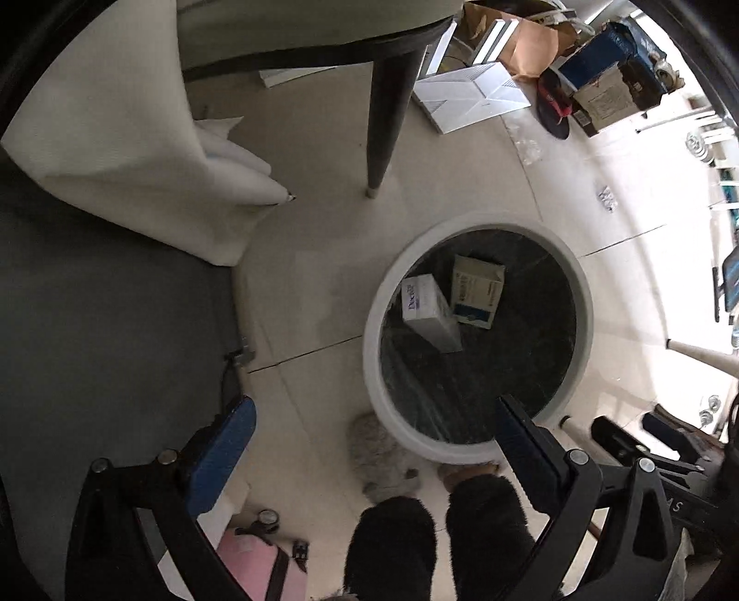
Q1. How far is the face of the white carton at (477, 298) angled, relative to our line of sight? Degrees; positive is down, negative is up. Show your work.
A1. Normal (right, down, forward): x=-0.40, y=0.75, z=-0.52
Result: 49

